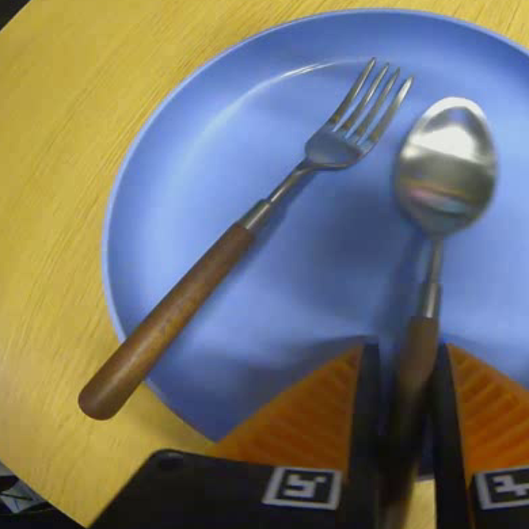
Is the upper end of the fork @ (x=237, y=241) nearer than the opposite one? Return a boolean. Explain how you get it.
Ends: upper (x=408, y=75); lower (x=88, y=415)
Axis, lower to upper (right, down, forward): x=0.61, y=-0.77, z=0.19
Result: False
